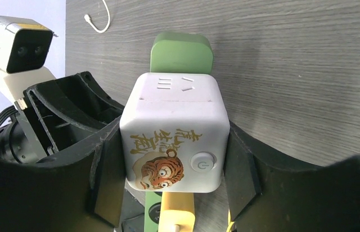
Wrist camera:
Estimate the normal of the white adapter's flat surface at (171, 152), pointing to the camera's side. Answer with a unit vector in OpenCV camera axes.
[0.01, 0.46, -0.89]
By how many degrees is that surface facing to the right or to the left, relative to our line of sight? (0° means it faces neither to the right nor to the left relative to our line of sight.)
2° left
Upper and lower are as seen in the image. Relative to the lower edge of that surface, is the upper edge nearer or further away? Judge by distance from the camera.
nearer
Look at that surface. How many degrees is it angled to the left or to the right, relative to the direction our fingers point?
1° right
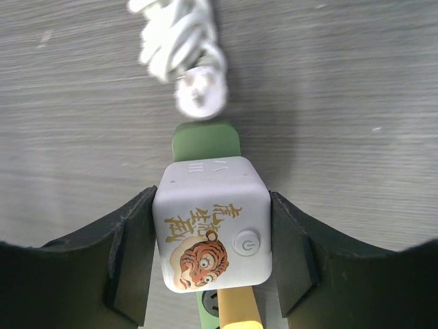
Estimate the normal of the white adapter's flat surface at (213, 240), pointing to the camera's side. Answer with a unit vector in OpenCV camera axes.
[0.04, 0.24, -0.97]
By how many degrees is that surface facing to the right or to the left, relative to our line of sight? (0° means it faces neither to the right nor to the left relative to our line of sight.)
2° right
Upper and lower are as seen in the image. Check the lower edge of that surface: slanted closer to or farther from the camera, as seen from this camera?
farther
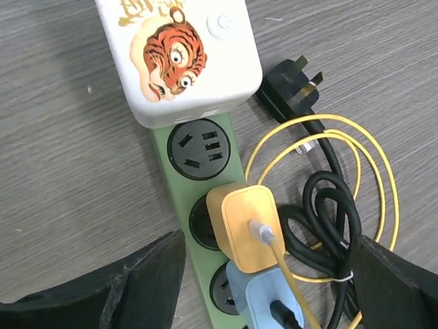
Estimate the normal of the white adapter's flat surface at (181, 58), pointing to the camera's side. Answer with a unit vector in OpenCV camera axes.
[0.17, 0.01, -0.98]
